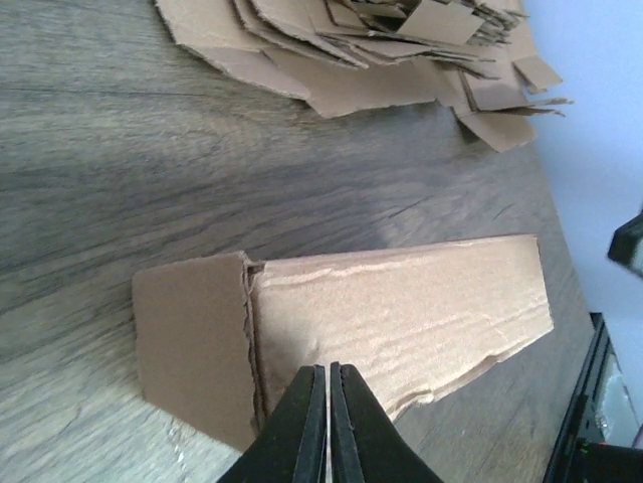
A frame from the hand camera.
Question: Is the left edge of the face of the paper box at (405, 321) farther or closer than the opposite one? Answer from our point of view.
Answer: Closer.

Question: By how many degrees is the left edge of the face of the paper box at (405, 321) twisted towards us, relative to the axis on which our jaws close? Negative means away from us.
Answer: 43

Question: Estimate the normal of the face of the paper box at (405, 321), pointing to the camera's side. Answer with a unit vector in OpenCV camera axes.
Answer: x=0.66, y=-0.18, z=-0.73

